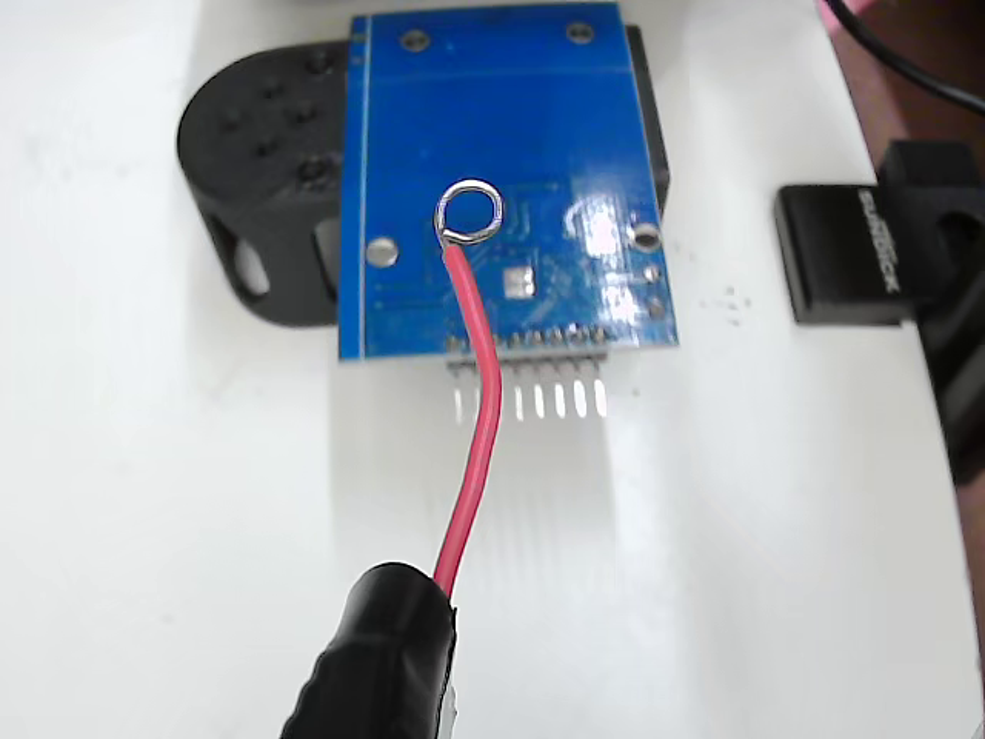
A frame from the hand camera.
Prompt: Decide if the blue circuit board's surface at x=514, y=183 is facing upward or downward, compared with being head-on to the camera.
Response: up

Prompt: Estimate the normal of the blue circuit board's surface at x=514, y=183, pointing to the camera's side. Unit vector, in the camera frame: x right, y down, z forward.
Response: x=-0.02, y=-0.45, z=-0.89

